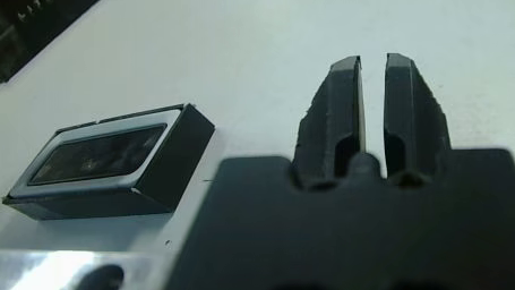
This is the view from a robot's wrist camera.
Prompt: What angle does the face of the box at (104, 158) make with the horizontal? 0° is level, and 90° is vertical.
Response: 1 degree

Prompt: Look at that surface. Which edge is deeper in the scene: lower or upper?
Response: upper

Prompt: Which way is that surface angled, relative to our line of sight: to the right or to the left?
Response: left

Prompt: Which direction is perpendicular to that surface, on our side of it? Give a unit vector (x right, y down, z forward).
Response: (-0.55, -0.56, -0.63)

